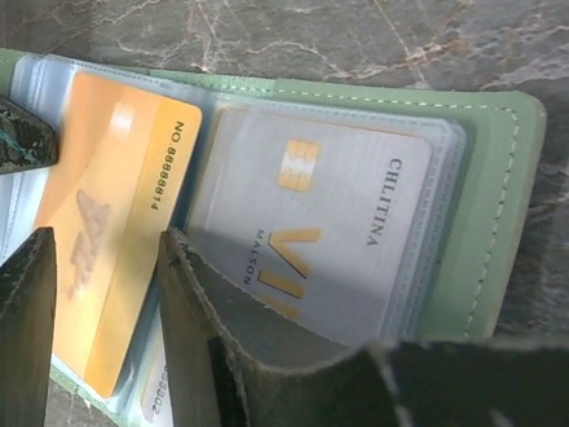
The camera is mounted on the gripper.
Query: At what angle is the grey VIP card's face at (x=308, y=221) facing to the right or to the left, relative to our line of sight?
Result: 22 degrees left
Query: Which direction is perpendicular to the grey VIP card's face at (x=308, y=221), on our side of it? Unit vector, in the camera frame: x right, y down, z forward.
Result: [-0.40, -0.04, -0.91]
